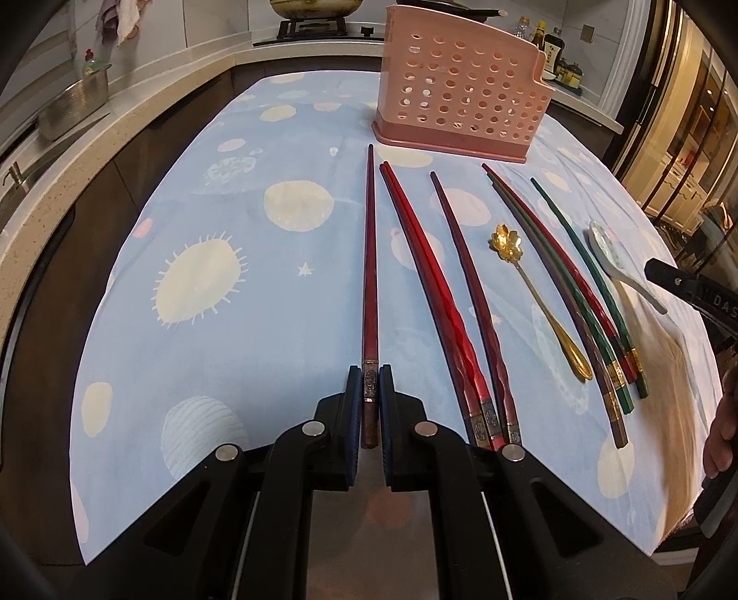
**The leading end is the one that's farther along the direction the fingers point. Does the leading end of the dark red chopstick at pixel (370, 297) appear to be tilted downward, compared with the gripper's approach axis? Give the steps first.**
Ends: upper (370, 145); lower (370, 449)
Axis, lower to upper (right, down, forward): (0.00, -0.85, 0.53)
Fingers: (-0.01, -0.27, 0.96)
Result: No

